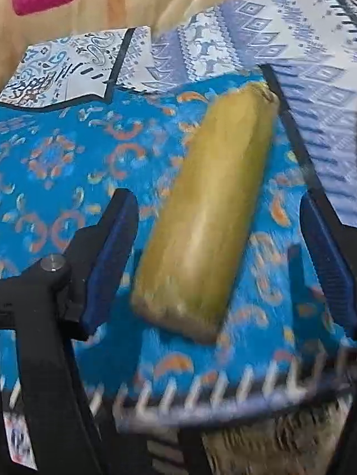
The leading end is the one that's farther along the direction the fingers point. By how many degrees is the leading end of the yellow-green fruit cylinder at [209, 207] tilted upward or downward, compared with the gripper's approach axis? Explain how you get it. Ends: upper [253, 81]; lower [163, 331]
Axis, lower to upper (right, down, forward): x=0.35, y=-0.90, z=0.28
Fingers: x=0.10, y=-0.60, z=0.80
Result: Up by 34°.
